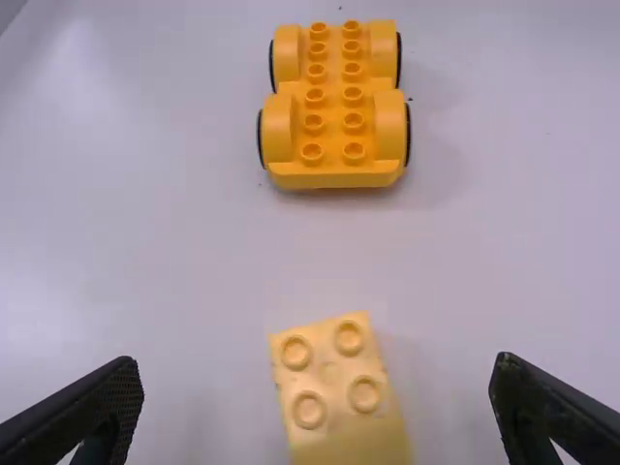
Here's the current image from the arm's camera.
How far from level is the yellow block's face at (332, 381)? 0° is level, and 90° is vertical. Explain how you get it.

Normal (right, down, forward): (0.02, -0.43, -0.90)
Up: (-0.10, -0.50, -0.86)
Result: 8 degrees

